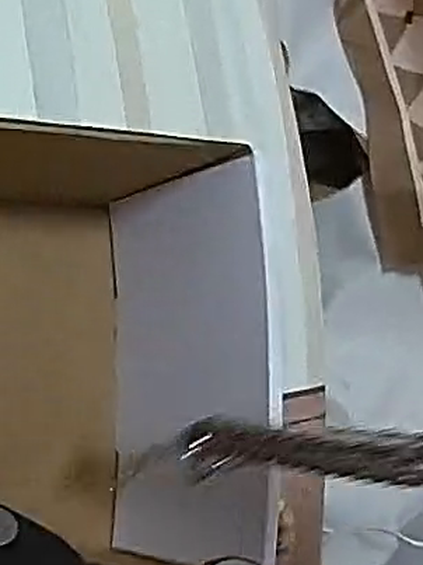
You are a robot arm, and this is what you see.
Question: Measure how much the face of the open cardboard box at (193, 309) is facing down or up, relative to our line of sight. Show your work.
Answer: Normal (right, down, forward): (-0.71, 0.04, -0.70)
Result: 4° down

